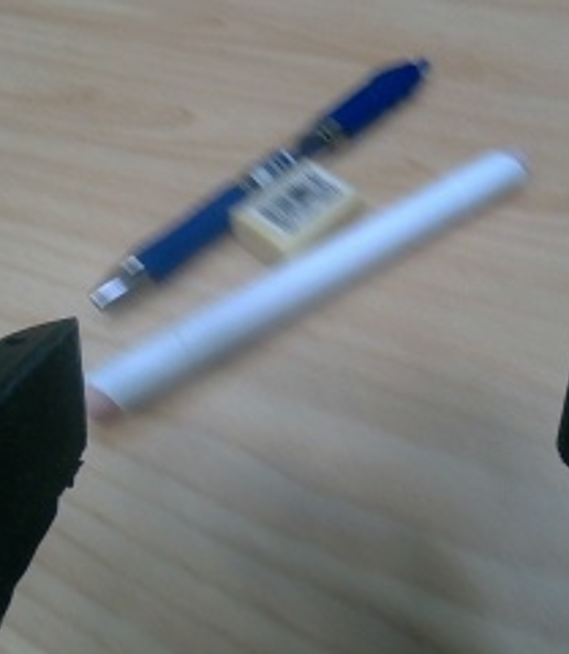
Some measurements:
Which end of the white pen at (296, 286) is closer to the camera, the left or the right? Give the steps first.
Ends: right (522, 158); left (84, 406)
Axis, left to right (right, down, forward): [0.81, -0.48, 0.33]
Result: left

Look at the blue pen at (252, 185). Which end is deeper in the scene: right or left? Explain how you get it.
Ends: left (93, 303); right (424, 59)
Axis, right to left (right, down, forward): [-0.68, 0.61, -0.40]
Result: right

